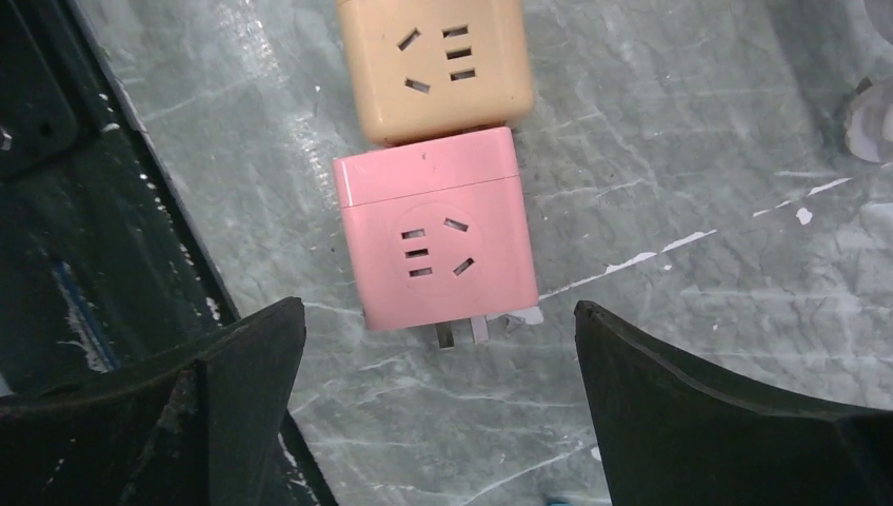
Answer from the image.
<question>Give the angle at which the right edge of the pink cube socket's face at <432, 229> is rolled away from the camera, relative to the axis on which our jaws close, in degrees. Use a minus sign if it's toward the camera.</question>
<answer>-4</answer>
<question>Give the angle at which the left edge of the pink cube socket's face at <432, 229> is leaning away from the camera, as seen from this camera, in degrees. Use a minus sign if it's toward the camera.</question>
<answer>7</answer>
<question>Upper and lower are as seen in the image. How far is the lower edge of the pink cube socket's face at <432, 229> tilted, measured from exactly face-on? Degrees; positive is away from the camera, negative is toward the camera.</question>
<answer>8</answer>
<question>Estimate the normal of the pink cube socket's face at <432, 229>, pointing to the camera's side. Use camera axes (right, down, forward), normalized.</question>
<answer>(-0.09, 0.18, -0.98)</answer>
